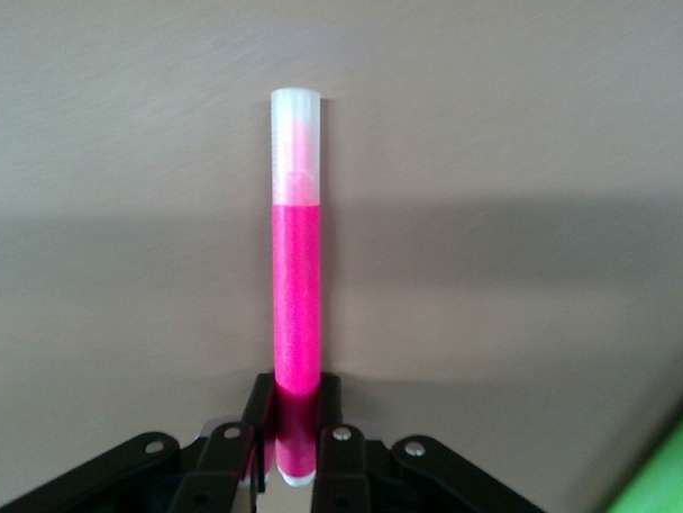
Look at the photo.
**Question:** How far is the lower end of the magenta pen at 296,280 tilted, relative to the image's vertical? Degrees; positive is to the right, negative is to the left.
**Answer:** 0

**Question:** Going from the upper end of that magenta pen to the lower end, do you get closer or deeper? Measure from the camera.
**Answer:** Deeper

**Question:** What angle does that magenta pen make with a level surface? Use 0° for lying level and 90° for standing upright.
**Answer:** 5 deg

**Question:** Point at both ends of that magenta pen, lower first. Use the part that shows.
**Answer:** 298,485 and 294,88

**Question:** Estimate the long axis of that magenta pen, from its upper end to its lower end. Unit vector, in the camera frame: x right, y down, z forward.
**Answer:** (0.00, 0.99, 0.15)

